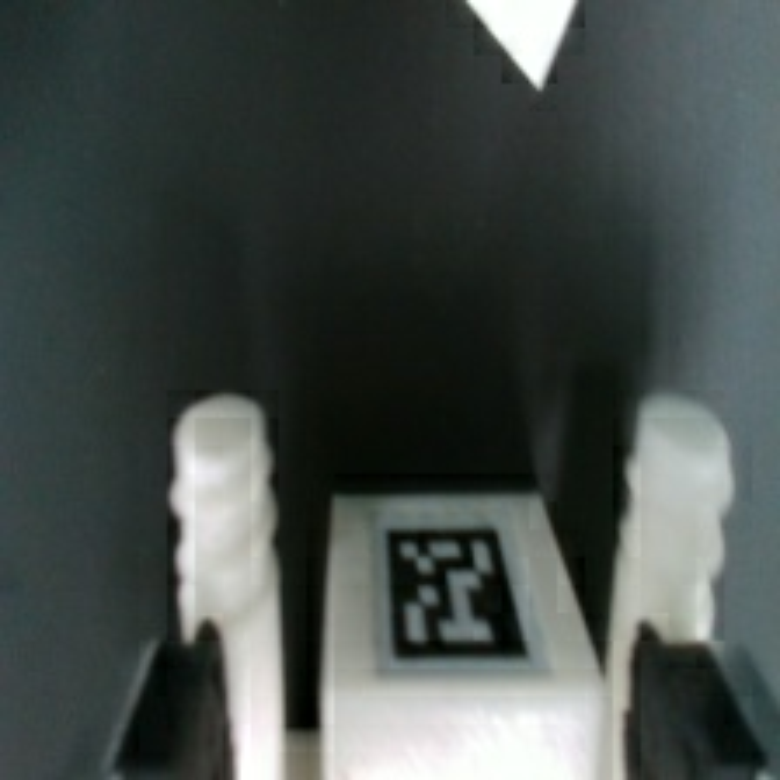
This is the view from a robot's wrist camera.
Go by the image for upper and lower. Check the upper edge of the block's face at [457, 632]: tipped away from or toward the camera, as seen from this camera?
Away from the camera
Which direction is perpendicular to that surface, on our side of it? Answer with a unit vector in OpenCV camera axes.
x=0.01, y=-0.87, z=-0.50
